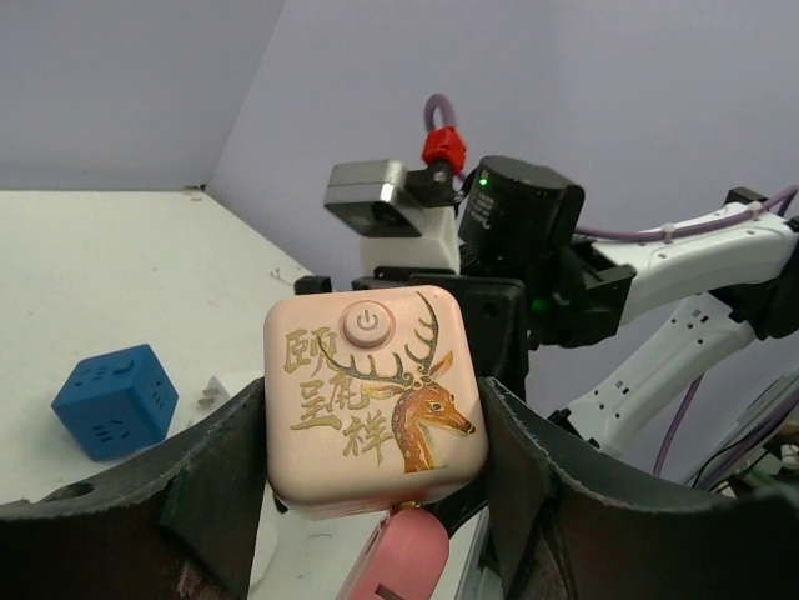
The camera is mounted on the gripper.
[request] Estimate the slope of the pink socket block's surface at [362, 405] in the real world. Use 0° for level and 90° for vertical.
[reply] 45°
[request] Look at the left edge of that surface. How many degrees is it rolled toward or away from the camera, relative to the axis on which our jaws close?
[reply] toward by 5°
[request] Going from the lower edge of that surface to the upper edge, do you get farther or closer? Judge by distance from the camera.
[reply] farther
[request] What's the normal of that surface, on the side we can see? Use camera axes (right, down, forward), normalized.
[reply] (0.09, -0.45, -0.89)
